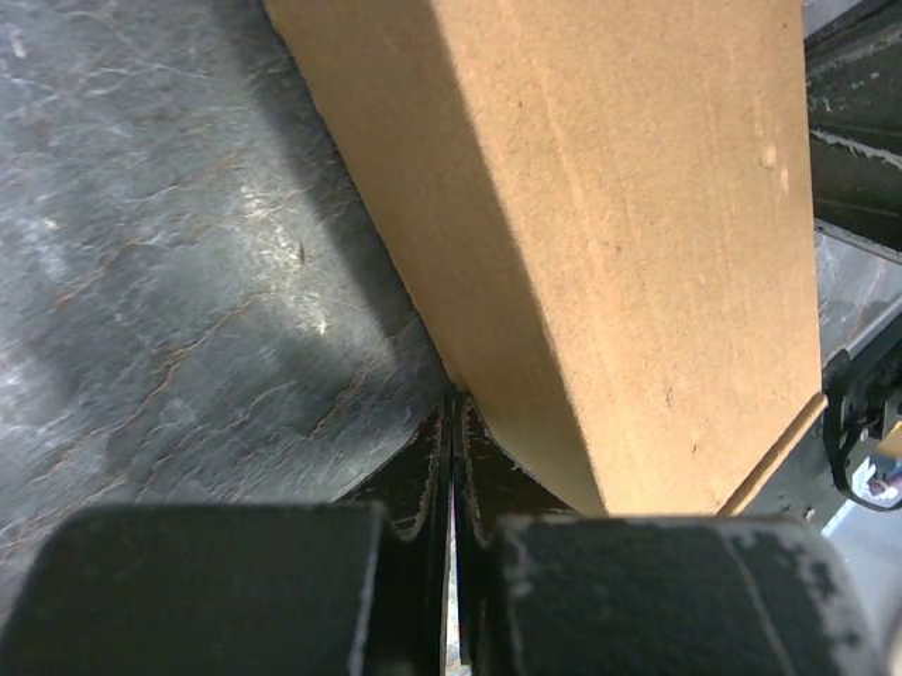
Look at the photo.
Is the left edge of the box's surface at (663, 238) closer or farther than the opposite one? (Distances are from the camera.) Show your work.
Normal (right, down, forward): (0.54, 0.21, -0.82)
Result: Closer.
